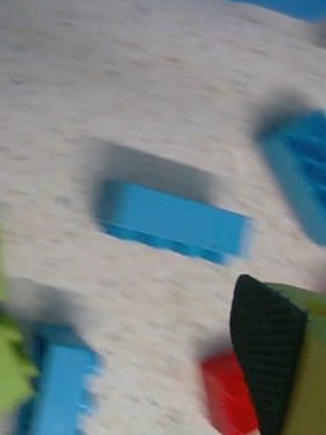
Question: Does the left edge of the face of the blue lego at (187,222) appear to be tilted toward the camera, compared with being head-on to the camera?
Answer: yes

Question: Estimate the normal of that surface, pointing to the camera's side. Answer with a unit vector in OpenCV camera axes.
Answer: [0.43, 0.11, -0.90]

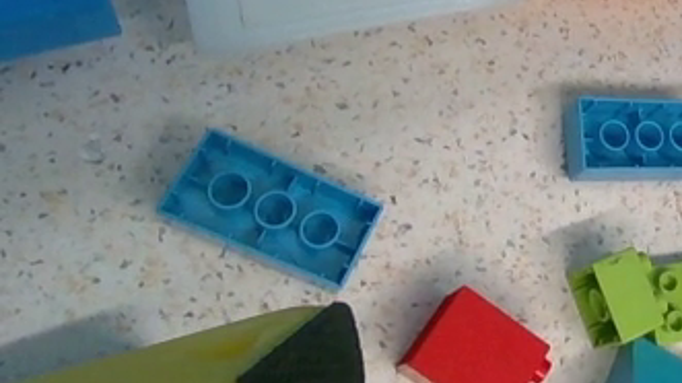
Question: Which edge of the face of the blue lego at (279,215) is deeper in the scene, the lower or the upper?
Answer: upper

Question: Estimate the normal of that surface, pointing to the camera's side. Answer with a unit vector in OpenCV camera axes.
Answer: [0.07, -0.27, -0.96]

